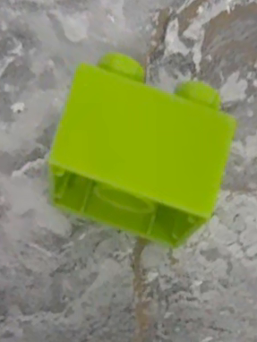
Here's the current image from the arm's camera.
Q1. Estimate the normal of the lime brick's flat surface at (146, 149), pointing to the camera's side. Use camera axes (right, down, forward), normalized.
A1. (0.11, -0.28, -0.95)

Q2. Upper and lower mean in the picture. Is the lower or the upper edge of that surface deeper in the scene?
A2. The upper edge

